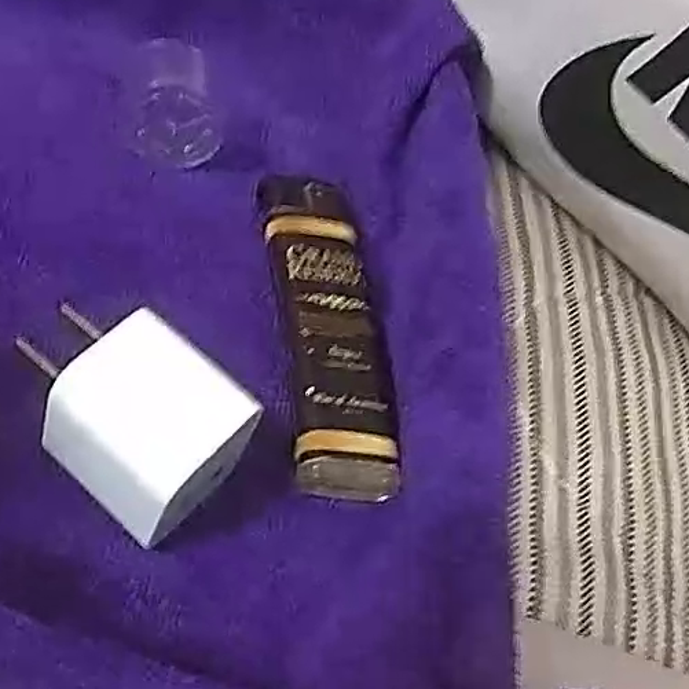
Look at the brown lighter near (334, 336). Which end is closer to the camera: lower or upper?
lower
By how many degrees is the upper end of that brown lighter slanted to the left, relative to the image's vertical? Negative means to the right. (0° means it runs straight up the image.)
9
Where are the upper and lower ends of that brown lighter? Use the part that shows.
(300, 171) and (353, 504)
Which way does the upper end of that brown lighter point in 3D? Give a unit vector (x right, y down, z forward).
x=-0.12, y=-0.80, z=0.59
